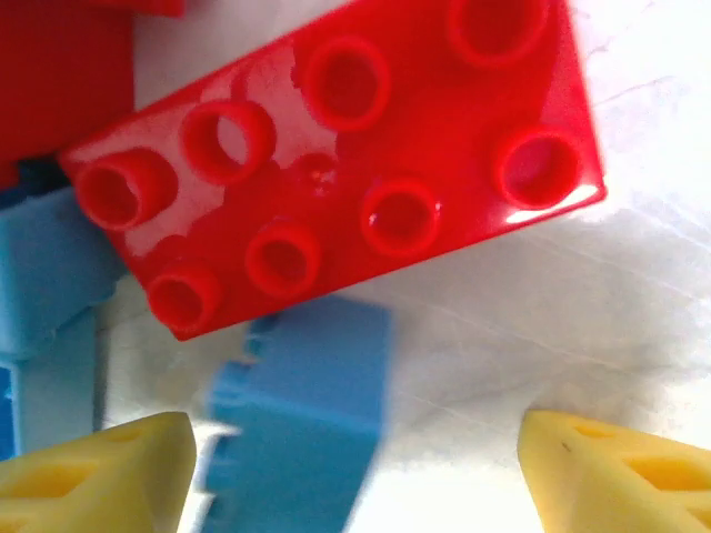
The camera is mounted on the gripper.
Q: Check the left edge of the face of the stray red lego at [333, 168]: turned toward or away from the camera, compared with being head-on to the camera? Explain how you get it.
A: Normal (right, down, forward): [-0.11, 0.41, -0.90]
Result: Away from the camera
